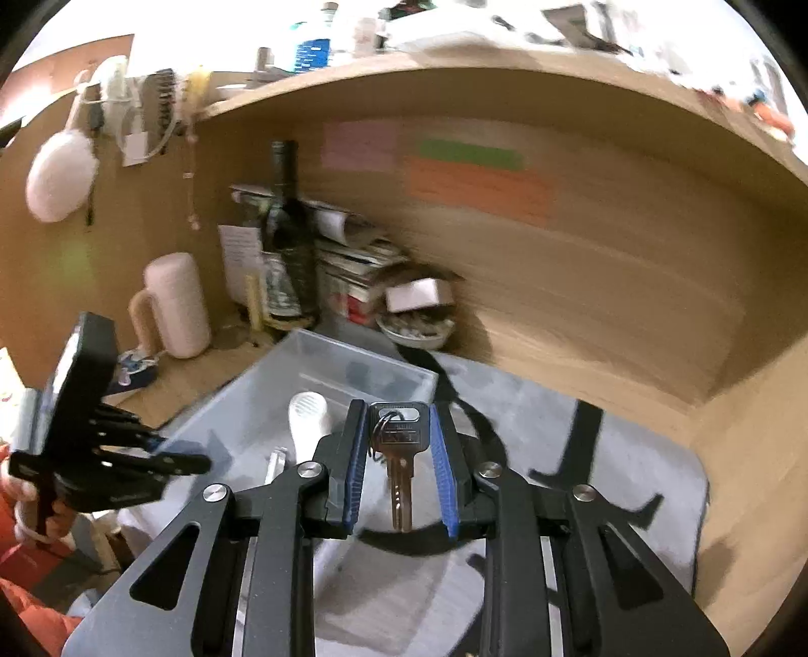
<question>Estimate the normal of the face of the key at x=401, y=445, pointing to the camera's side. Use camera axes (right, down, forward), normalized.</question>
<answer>[0.08, -0.42, -0.90]</answer>
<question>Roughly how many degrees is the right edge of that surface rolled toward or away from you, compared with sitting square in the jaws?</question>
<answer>3 deg away</answer>
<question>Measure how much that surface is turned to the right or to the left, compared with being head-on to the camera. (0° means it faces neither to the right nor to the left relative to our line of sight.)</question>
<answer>4 deg right</answer>
